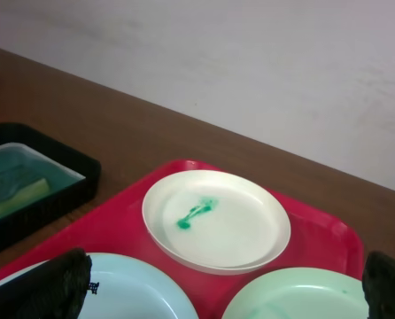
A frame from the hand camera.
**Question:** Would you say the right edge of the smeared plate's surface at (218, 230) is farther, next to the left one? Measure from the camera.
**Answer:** Yes

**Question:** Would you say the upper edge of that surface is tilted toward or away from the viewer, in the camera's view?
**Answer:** Away

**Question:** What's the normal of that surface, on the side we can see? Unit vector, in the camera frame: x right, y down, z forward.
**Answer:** (0.15, -0.85, -0.50)

